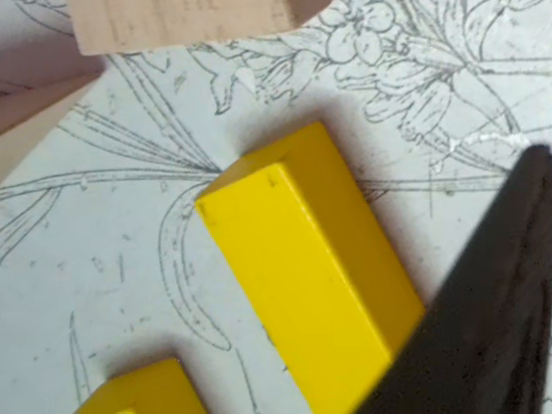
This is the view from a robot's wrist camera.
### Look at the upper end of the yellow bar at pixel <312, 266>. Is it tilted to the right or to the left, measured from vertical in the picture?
Left

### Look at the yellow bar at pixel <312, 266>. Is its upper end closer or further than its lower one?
Closer

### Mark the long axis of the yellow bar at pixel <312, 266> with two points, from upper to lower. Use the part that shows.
<250, 152> and <379, 387>

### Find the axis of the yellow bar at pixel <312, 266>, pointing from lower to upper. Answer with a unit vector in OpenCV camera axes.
x=-0.54, y=-0.81, z=-0.23

